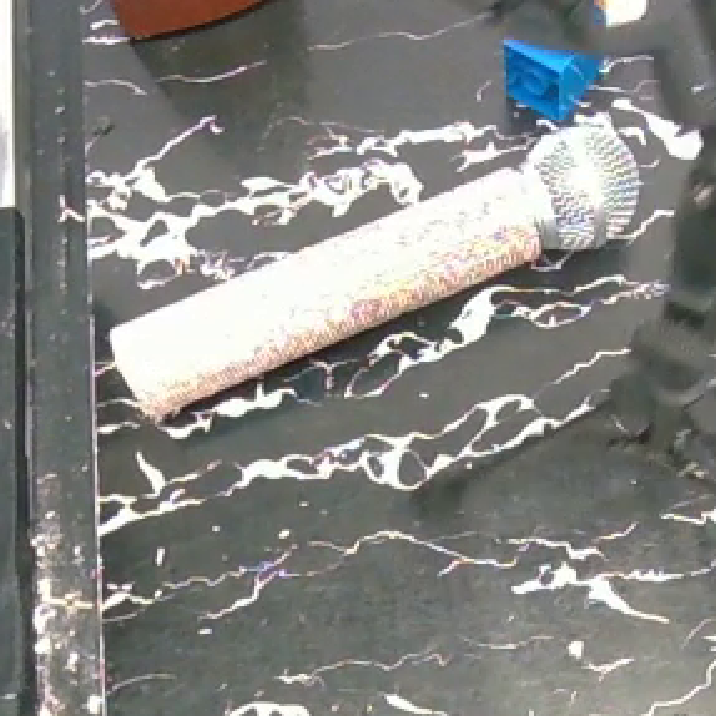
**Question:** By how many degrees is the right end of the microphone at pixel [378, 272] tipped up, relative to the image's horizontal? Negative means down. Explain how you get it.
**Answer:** Ends: right [634, 163]; left [125, 382]
Result: 23

